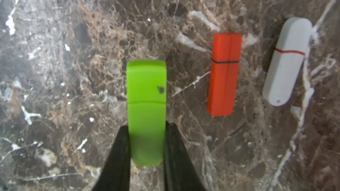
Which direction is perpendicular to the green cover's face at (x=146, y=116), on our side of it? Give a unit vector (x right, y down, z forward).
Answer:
x=0.15, y=0.58, z=-0.80
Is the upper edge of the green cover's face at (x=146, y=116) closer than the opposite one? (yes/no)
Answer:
Yes.
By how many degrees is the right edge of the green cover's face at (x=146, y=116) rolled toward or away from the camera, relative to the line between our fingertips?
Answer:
3 degrees away.
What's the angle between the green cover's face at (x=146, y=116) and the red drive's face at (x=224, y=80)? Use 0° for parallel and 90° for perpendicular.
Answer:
4 degrees.
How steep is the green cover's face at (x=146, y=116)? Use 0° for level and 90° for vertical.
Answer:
4 degrees.
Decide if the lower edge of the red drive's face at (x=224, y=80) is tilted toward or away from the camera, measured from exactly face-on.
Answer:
Away.
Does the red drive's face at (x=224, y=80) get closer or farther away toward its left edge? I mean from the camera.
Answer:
Closer.
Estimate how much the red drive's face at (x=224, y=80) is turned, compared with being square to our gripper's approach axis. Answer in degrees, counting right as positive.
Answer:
4
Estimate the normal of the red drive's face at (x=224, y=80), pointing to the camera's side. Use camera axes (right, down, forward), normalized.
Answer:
x=0.16, y=0.52, z=-0.84
